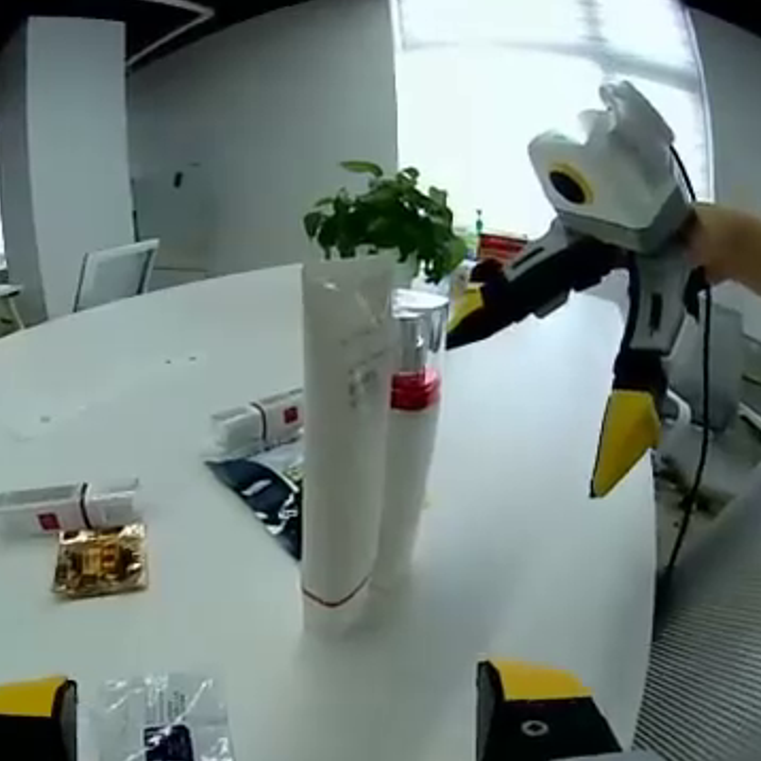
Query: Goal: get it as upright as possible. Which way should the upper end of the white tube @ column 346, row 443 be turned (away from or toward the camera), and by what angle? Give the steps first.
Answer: Ends: upper column 351, row 254; lower column 331, row 632
Axis, lower to upper (right, down, forward): x=0.07, y=-0.95, z=-0.31
Up: x=0.08, y=-0.93, z=-0.36
Result: turn it toward the camera by 3 deg
